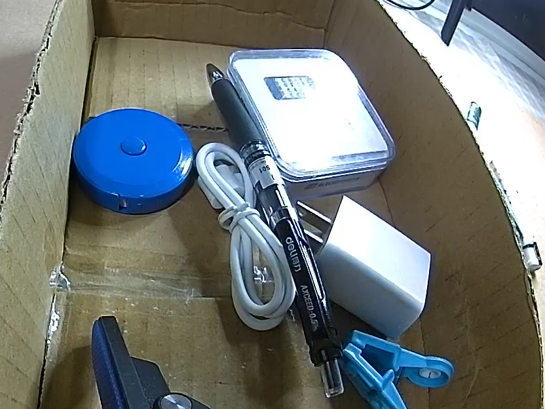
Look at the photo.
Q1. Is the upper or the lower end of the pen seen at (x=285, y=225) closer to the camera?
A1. Lower

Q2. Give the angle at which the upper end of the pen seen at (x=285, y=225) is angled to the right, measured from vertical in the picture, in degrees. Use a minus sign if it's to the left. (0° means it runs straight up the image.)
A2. -21

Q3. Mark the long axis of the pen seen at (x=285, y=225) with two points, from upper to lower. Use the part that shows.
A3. (x=207, y=65) and (x=335, y=396)

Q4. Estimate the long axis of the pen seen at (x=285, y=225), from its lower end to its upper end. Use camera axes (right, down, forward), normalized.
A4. [-0.35, -0.81, 0.47]

